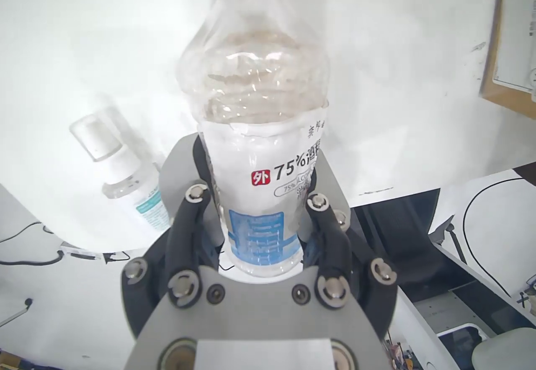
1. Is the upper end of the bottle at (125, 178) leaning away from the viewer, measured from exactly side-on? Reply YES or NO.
NO
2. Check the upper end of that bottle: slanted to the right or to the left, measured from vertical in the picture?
left
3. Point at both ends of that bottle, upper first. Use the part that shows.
(85, 116) and (162, 232)
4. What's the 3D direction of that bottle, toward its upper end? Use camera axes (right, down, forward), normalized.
(-0.31, -0.81, -0.50)
